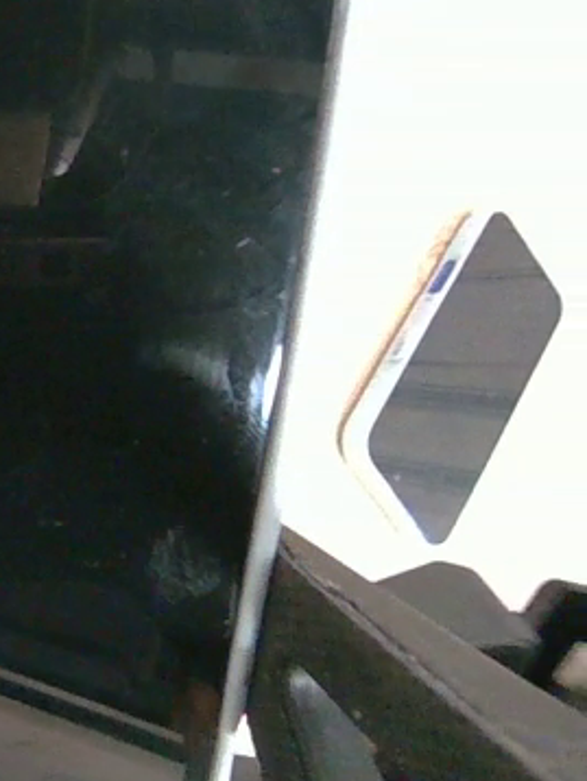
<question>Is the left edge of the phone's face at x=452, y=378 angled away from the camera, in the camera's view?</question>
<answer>nope</answer>
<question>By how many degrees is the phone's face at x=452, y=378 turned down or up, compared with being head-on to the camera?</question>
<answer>3° down</answer>
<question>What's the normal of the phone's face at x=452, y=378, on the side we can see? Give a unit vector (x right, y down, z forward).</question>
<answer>(0.76, 0.05, -0.65)</answer>
